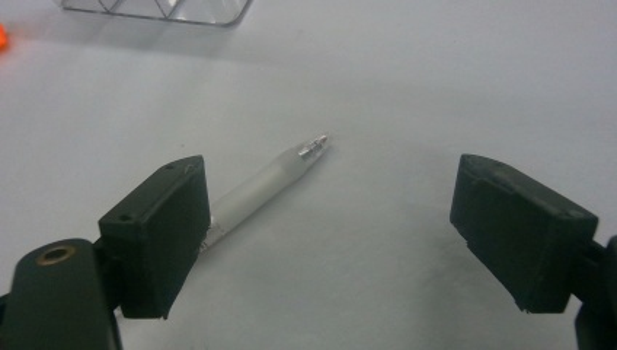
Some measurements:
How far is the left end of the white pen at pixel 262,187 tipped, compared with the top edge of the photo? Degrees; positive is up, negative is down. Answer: -38
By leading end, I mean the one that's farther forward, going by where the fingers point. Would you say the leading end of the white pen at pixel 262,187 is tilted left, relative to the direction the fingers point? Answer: nope
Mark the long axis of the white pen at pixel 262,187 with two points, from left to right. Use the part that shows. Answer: 193,242 and 327,135
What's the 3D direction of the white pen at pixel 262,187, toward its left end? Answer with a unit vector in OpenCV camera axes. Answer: [-0.76, 0.62, -0.20]
